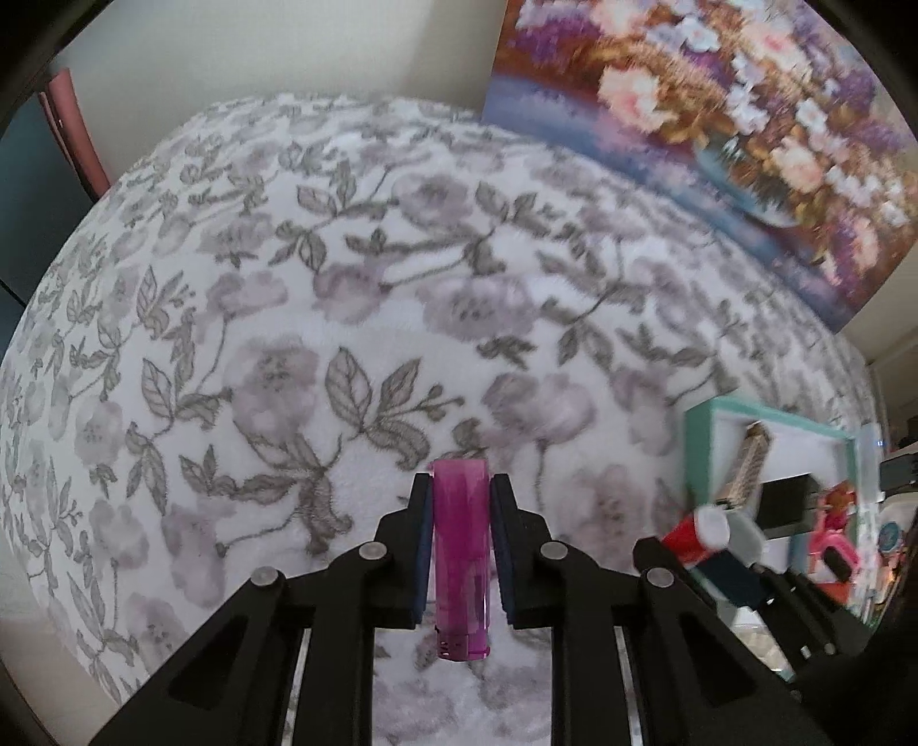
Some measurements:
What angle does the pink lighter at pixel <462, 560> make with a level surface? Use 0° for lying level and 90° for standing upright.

11 degrees

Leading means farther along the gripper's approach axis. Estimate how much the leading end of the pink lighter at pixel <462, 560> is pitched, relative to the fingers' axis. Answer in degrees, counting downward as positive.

-65

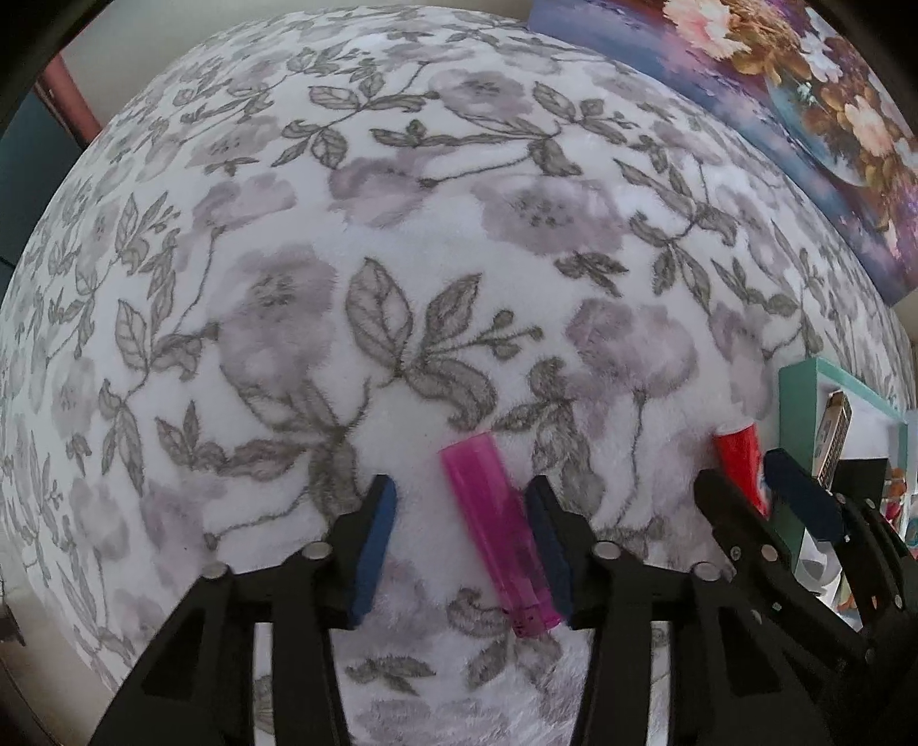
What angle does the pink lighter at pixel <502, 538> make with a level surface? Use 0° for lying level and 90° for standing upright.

5 degrees

